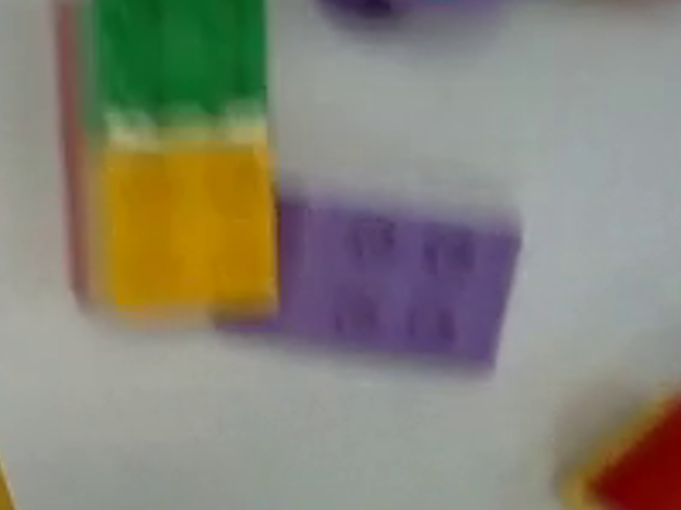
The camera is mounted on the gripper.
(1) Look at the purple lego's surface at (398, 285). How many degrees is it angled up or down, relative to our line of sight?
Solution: Down by 4 degrees
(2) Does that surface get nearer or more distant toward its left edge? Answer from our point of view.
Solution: Nearer
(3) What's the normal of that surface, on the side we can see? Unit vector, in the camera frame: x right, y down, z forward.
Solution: (0.37, 0.04, -0.93)
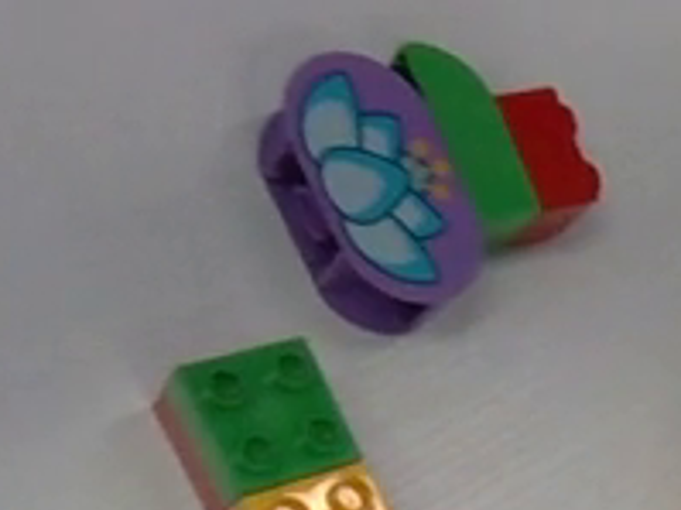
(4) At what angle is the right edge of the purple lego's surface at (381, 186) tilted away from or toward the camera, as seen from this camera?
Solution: Away by 18 degrees
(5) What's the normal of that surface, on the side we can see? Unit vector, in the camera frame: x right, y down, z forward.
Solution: (0.26, -0.32, -0.91)
